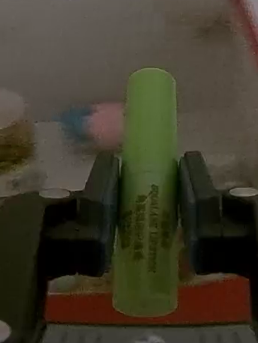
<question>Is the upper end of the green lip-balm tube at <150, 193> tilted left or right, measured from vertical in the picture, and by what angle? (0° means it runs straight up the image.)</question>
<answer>right by 1°</answer>
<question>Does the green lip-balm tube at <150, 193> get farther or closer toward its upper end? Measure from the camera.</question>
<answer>farther</answer>
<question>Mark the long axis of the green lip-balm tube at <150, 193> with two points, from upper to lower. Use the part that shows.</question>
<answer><152, 68> and <146, 318></answer>
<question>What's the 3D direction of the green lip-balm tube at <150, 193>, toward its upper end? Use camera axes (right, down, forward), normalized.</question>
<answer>[0.04, -0.78, 0.63]</answer>
